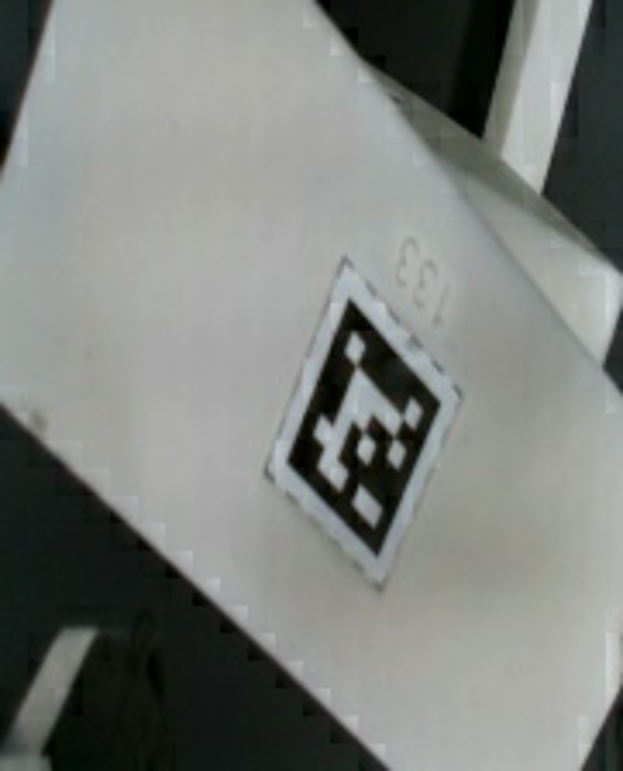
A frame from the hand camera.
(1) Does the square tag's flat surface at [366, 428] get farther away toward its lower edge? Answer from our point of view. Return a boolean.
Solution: true
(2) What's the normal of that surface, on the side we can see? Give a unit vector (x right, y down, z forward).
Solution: [0.00, 0.31, -0.95]
